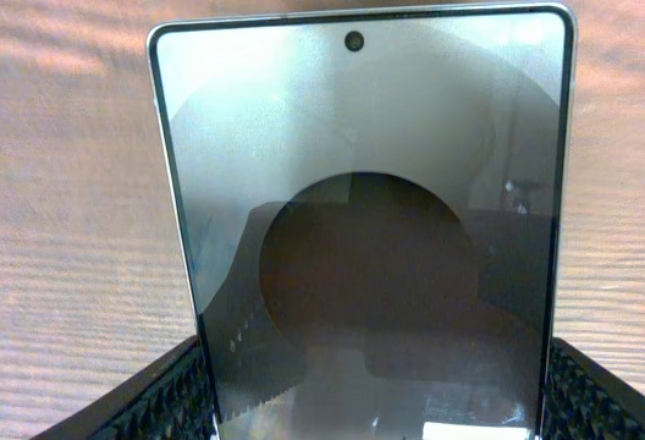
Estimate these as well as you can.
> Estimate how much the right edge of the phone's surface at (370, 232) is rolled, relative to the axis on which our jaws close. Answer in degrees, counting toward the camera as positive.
3
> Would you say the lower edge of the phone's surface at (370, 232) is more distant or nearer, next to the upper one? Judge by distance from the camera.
more distant
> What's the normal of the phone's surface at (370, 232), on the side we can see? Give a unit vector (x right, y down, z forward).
x=-0.20, y=0.26, z=-0.95
